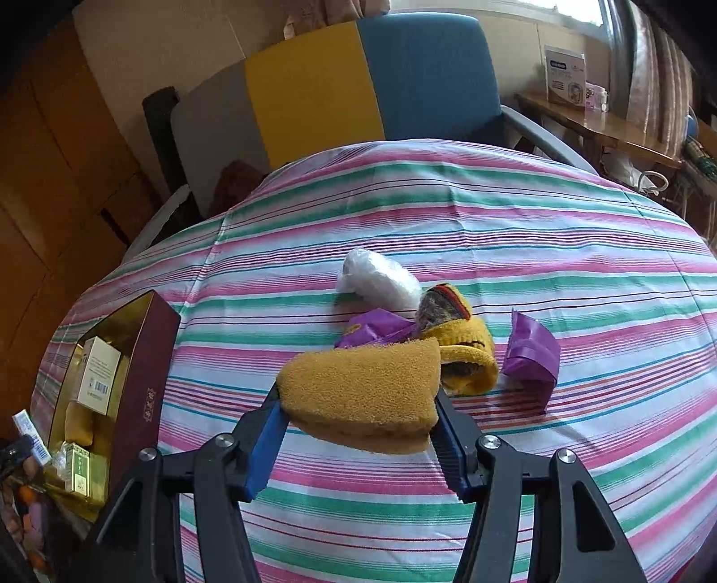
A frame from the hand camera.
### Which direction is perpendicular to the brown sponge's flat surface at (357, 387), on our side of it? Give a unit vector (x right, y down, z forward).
(-0.20, -0.69, -0.70)

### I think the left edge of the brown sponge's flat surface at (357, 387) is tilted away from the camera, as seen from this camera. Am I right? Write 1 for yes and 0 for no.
1

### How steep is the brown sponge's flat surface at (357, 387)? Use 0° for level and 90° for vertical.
3°

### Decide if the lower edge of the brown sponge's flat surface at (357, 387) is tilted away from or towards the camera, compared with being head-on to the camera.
Towards

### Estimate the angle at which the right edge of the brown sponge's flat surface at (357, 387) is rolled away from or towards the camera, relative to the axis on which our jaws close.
12° towards

